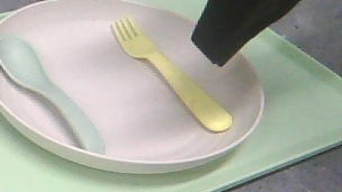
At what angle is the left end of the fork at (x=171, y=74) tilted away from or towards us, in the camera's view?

away by 40 deg

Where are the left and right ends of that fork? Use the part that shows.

(x=115, y=20) and (x=228, y=128)

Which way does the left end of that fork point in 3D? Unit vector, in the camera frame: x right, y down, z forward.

(-0.55, -0.56, 0.62)

